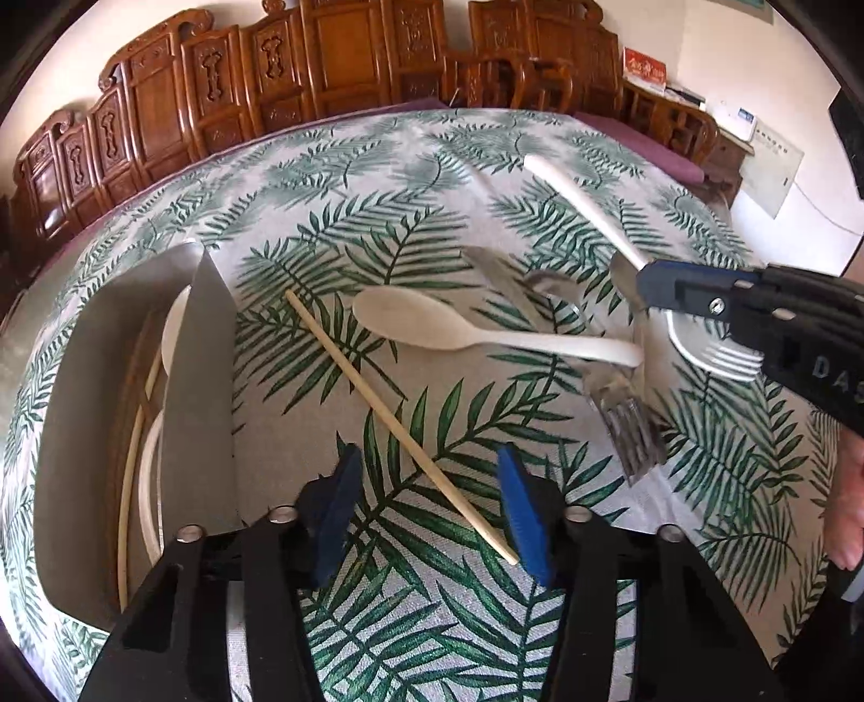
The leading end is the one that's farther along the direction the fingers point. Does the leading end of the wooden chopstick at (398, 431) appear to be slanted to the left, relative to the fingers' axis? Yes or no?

Yes.

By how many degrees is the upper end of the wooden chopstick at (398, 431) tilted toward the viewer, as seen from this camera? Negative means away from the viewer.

-26

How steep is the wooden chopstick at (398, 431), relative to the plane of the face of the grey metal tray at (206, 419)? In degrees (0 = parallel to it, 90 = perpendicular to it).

23 degrees.

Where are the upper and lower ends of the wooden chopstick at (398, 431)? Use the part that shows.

(288, 289) and (518, 563)

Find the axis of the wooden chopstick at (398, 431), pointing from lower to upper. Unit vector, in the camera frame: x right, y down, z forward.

x=-0.64, y=-0.63, z=0.43

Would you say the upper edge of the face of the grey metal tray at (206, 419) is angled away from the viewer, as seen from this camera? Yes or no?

Yes.

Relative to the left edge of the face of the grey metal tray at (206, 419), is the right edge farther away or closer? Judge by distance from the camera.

Farther away.

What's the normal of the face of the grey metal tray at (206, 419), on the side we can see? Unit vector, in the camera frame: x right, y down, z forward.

x=0.96, y=-0.23, z=0.19

